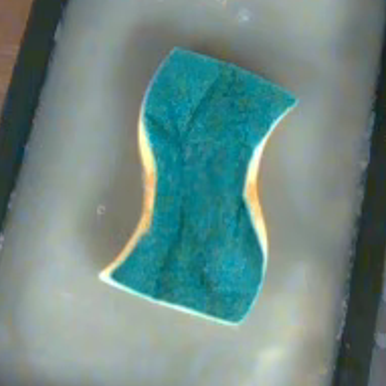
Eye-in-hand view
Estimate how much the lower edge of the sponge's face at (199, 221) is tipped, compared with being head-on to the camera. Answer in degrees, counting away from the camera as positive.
-1
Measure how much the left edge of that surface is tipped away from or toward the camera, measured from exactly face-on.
toward by 3°
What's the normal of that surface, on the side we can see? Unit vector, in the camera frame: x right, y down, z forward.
(0.05, -0.06, -1.00)
